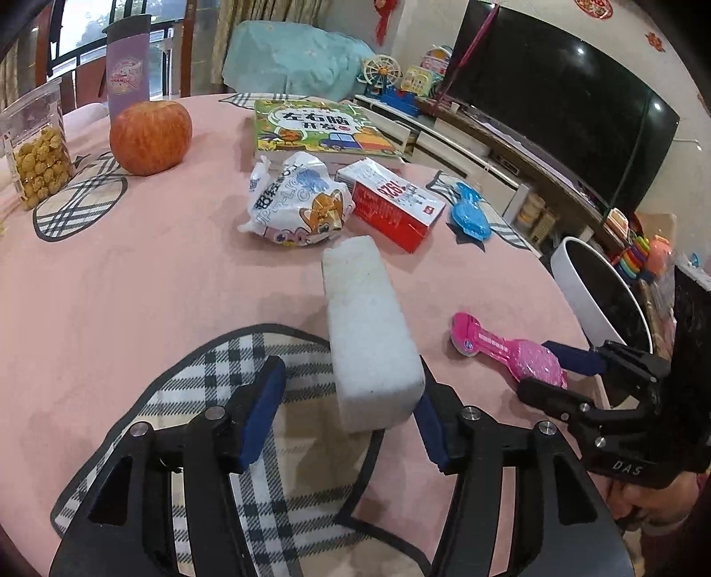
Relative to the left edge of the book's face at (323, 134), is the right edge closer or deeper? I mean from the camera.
Deeper.

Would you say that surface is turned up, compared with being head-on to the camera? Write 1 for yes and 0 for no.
1

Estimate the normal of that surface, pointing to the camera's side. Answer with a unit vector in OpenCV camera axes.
[0.26, -0.56, -0.78]

